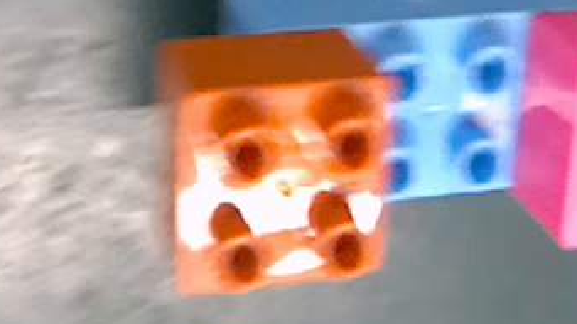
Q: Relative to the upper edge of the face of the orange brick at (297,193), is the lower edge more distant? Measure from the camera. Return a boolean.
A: True
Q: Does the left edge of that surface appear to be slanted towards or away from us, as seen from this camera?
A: Towards
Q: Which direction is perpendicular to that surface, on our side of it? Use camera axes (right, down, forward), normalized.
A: [0.20, 0.45, -0.87]
